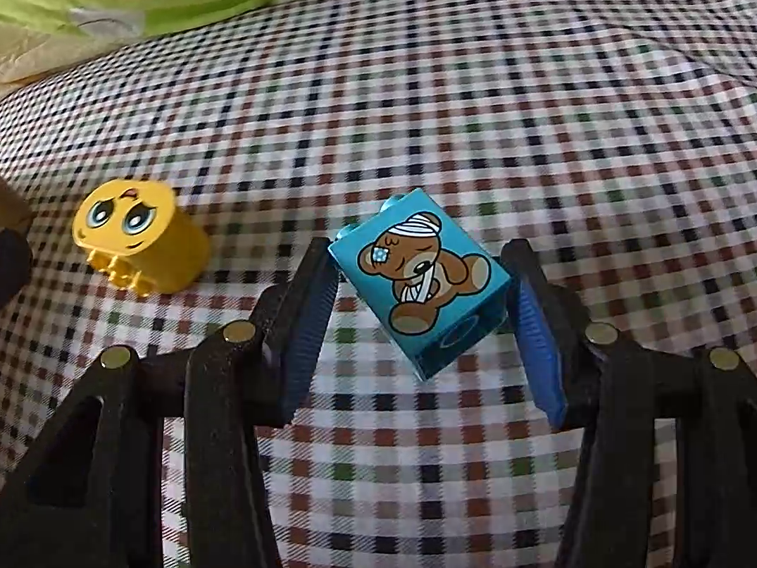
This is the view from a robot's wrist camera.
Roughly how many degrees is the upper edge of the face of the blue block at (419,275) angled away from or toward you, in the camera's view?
away from me by 28 degrees

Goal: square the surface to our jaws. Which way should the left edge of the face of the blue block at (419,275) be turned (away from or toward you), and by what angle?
turn it toward me by 7 degrees

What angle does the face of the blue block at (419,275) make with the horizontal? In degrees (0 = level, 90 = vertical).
2 degrees

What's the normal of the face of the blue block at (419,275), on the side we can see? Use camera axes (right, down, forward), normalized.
(-0.19, -0.45, -0.87)

